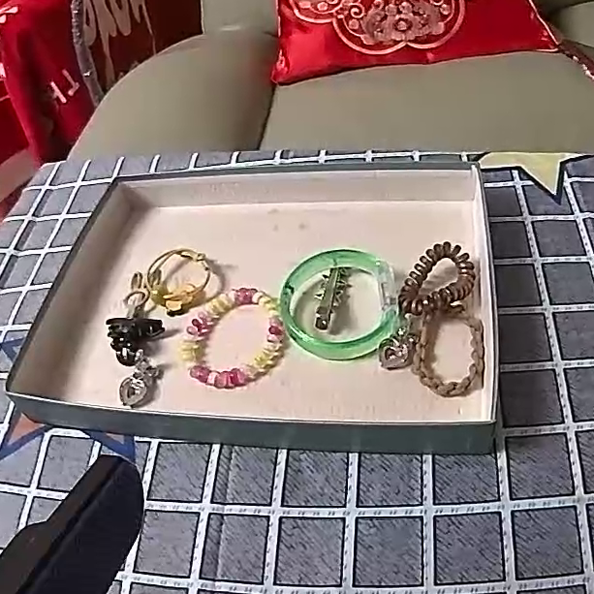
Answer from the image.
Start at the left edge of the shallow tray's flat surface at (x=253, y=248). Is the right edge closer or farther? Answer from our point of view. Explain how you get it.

Normal (right, down, forward): [-0.17, -0.66, -0.73]
Result: Closer

